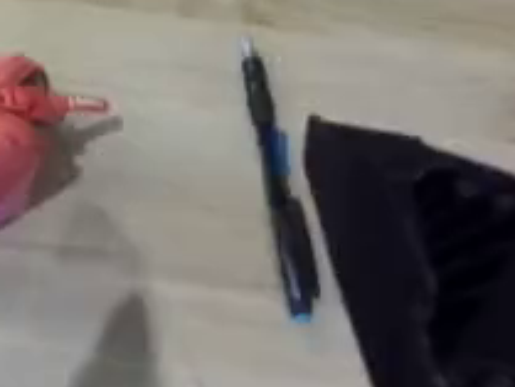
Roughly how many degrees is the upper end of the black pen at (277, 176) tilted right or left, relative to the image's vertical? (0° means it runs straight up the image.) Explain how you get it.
Ends: upper (245, 38); lower (310, 320)
Result: 13 degrees left
